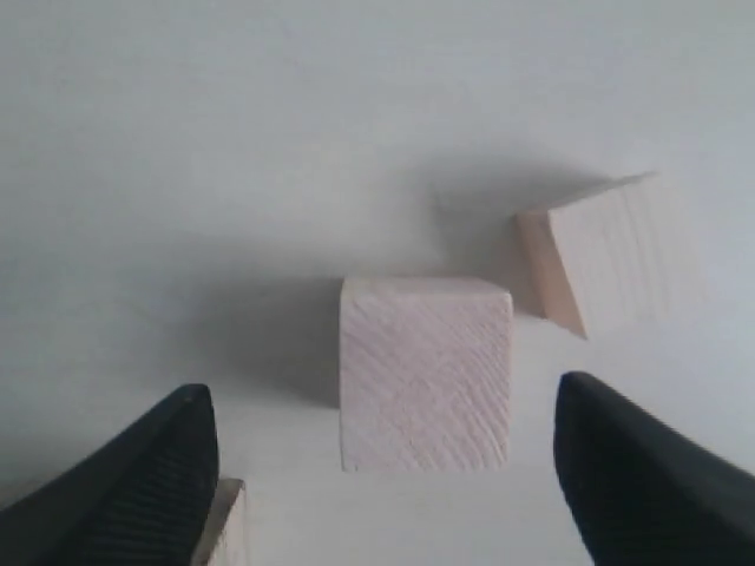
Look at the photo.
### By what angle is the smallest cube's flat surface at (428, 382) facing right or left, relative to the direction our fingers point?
1° left

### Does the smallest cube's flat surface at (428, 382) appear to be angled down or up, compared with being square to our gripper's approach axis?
up

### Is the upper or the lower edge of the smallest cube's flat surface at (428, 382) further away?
lower

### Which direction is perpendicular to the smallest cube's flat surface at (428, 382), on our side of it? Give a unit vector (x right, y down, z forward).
[0.01, 0.09, -1.00]

